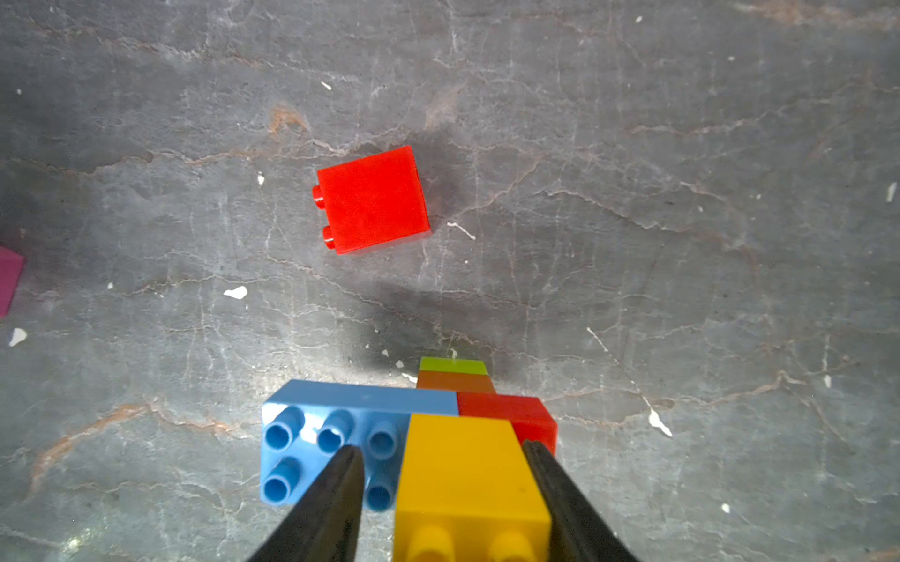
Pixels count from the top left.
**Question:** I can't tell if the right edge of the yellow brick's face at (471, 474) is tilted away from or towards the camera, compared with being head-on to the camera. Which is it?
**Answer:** away

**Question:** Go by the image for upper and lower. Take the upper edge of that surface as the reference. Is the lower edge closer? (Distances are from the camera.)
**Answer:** yes

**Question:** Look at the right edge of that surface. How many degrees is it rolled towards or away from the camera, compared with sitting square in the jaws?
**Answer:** away by 4 degrees

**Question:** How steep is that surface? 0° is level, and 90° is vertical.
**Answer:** 88 degrees

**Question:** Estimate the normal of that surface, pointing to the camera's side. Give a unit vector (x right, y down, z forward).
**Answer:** (0.08, -0.99, -0.11)

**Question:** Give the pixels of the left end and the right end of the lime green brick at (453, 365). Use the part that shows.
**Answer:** (419, 363) and (488, 368)

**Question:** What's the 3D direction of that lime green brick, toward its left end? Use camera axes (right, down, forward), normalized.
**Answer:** (-1.00, -0.05, 0.02)

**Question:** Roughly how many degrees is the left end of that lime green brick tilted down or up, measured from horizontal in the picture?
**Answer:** up by 4 degrees

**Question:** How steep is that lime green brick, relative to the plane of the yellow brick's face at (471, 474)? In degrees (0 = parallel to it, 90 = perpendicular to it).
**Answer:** 1 degree

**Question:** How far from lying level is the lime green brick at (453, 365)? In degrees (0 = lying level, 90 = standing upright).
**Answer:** 2 degrees

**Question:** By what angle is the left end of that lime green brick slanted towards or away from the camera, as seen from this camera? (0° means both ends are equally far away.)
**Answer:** 0 degrees

